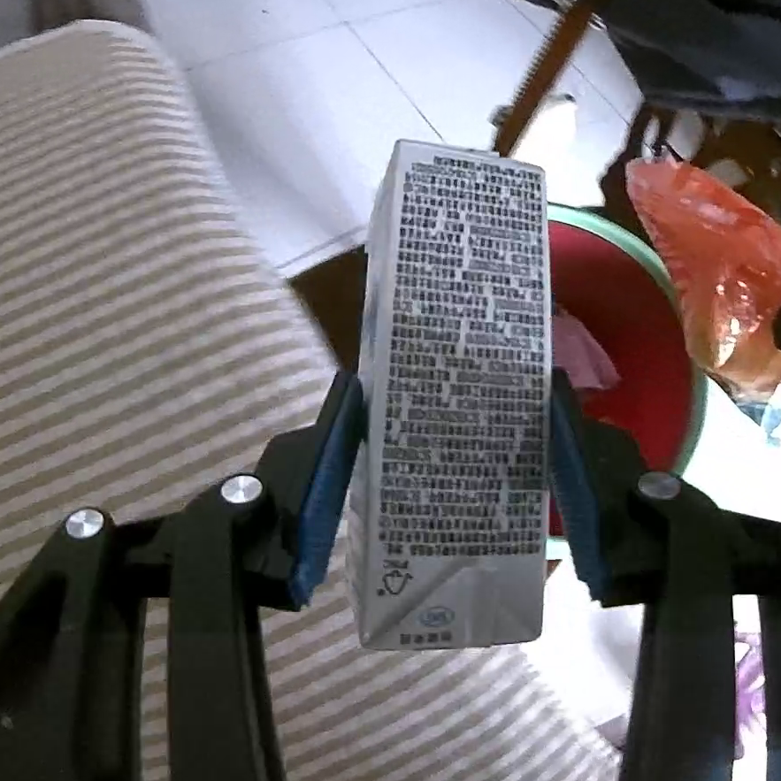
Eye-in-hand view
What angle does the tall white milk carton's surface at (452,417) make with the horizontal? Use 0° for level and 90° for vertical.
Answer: 9 deg
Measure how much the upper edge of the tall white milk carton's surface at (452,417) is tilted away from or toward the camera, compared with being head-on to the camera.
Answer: away by 3 deg
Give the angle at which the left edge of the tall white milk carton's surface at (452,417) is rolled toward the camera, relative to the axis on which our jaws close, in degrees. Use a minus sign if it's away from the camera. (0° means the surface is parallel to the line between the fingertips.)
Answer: 11
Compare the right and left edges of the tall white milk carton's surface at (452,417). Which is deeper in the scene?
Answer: right
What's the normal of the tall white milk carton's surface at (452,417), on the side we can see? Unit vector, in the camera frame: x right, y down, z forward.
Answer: x=0.10, y=-0.10, z=-0.99
